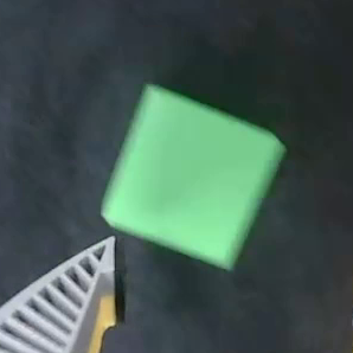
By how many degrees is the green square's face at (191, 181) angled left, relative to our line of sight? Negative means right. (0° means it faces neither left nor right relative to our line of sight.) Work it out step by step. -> Normal (right, down, forward): x=0.04, y=0.31, z=-0.95
Result: -4
